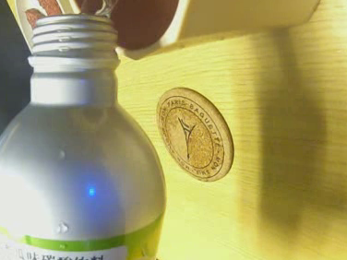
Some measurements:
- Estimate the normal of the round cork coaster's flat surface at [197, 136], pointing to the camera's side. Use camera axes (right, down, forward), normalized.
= (-0.73, 0.35, -0.58)
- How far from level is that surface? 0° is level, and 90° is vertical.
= 2°
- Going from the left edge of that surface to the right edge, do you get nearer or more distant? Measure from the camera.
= nearer
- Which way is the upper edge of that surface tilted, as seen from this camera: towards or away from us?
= towards us
